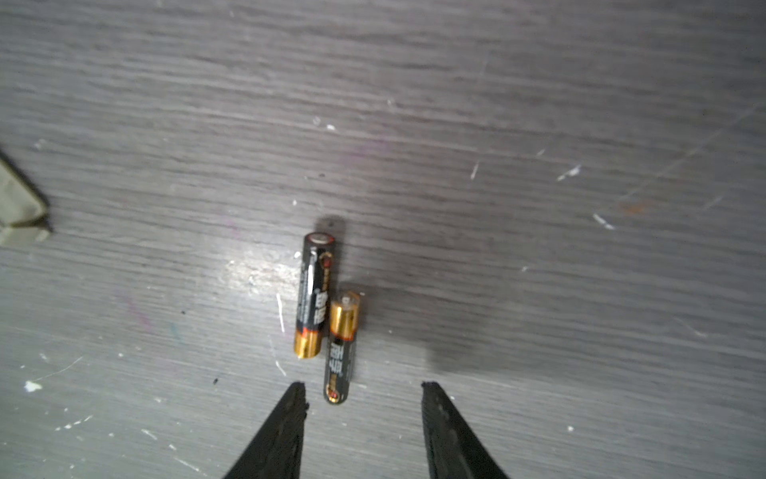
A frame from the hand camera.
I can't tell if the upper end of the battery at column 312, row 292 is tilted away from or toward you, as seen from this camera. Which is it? toward
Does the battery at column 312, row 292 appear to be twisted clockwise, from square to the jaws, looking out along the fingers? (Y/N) Y
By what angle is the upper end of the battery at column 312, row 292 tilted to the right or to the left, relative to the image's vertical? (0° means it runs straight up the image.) 6° right
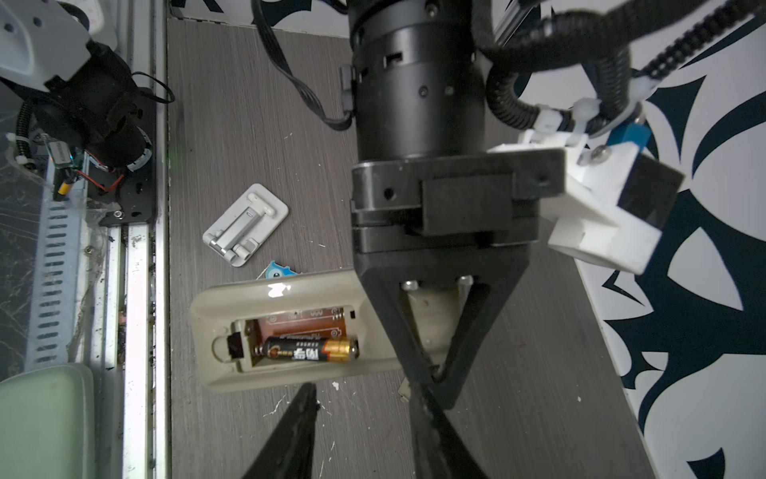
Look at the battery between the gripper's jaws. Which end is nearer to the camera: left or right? right
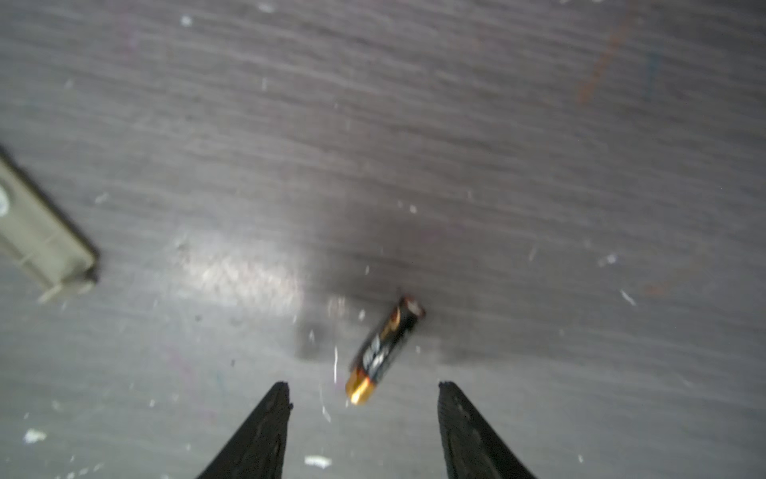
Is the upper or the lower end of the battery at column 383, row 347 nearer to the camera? upper
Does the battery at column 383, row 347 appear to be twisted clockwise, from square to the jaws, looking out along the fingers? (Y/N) Y
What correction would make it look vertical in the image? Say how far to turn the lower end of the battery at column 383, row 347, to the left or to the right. turn it 34° right
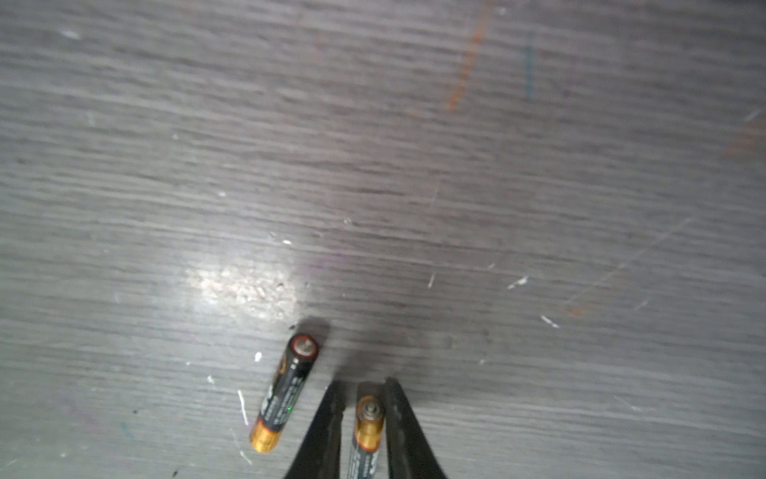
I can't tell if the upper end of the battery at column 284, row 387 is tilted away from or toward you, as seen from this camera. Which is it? toward
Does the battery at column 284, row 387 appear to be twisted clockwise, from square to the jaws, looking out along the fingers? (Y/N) Y
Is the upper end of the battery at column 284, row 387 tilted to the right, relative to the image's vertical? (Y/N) Y
